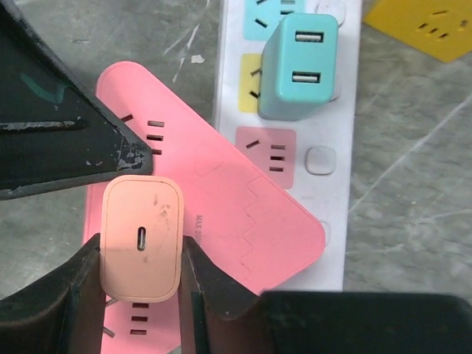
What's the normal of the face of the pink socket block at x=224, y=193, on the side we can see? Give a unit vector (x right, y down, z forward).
(0.27, 0.02, -0.96)
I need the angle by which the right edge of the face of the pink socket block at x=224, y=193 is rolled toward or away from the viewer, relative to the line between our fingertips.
4 degrees away
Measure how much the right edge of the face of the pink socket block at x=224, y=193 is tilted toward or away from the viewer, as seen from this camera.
14 degrees away
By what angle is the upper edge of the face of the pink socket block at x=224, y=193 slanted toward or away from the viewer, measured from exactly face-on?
4 degrees toward
